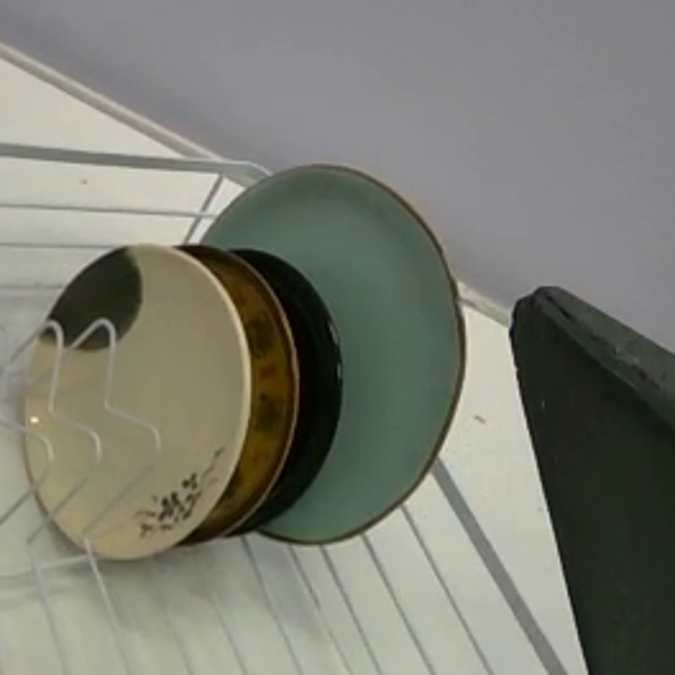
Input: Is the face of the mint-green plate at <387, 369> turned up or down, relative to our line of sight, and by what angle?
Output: up by 4°
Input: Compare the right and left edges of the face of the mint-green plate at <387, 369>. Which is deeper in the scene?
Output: the left edge
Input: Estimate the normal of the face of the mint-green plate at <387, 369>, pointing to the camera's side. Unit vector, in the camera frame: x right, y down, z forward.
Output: x=-0.54, y=-0.08, z=-0.84
